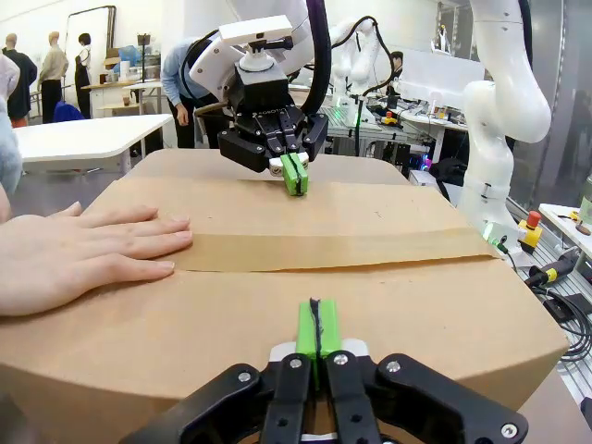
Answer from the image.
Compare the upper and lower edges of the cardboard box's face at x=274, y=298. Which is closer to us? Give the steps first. Normal (right, down, forward): x=0.06, y=-0.90, z=-0.42
Result: lower
